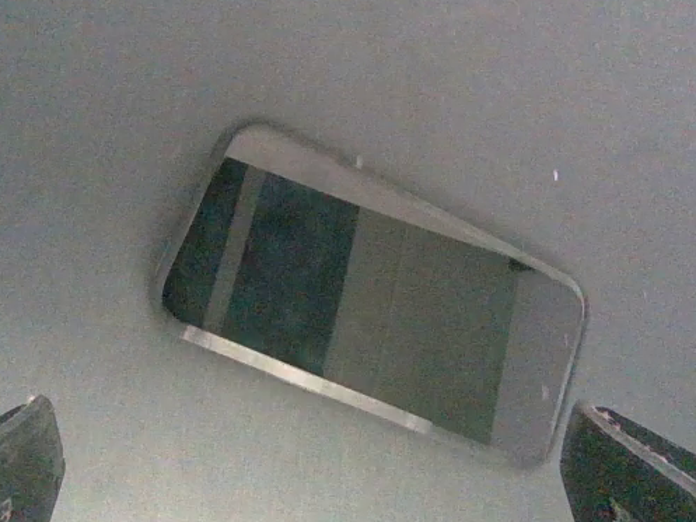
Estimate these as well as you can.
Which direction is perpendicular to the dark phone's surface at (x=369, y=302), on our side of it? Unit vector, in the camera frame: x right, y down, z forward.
(0.36, -0.07, -0.93)

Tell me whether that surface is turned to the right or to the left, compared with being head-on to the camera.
To the right.

